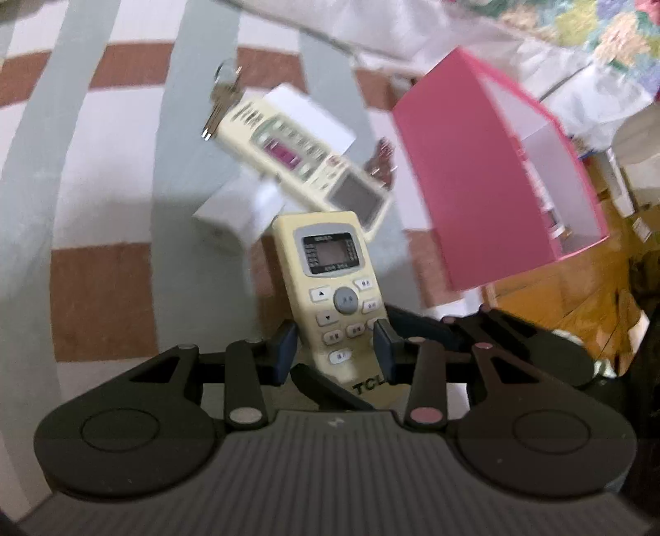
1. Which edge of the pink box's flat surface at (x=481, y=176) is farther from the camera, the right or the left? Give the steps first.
Normal (right, down, forward): (-0.87, 0.14, -0.48)
Result: The left edge
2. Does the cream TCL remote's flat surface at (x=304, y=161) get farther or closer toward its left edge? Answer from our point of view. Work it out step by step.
Normal (right, down, forward): (0.47, -0.25, -0.85)
Result: Closer
